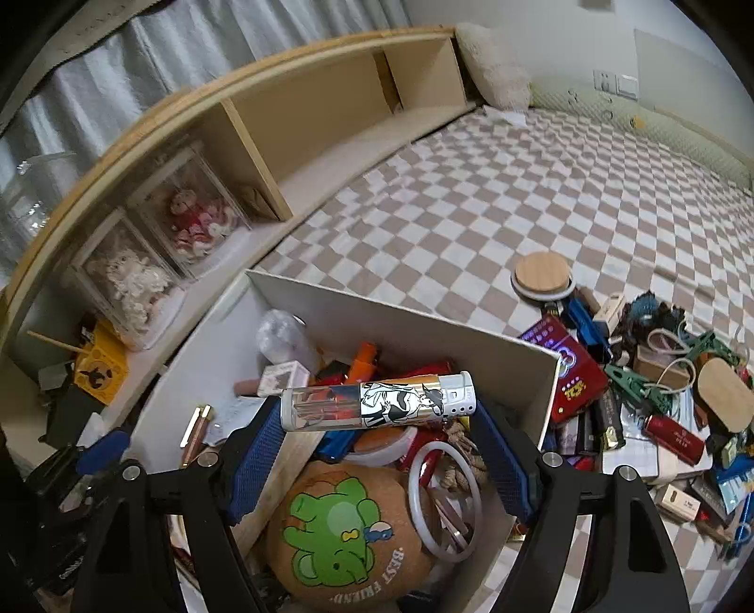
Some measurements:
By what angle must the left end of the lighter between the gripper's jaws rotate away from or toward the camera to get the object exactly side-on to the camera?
Turn it toward the camera by 3°.
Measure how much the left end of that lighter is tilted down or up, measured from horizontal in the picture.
Down by 6°.
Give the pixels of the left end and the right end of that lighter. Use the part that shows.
[278, 412] and [475, 392]
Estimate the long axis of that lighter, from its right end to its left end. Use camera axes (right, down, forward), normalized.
x=-0.99, y=0.11, z=0.00
